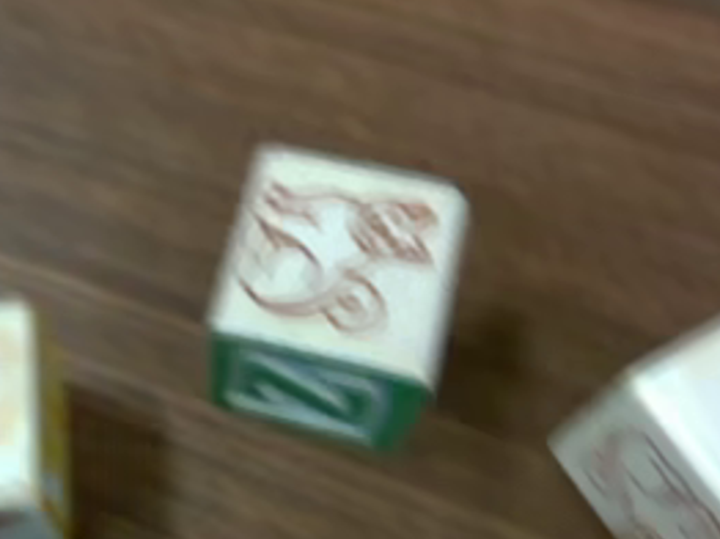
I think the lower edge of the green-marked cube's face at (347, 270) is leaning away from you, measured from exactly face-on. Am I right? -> No
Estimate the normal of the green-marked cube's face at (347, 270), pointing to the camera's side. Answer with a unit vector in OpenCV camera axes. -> x=0.15, y=-0.46, z=-0.87
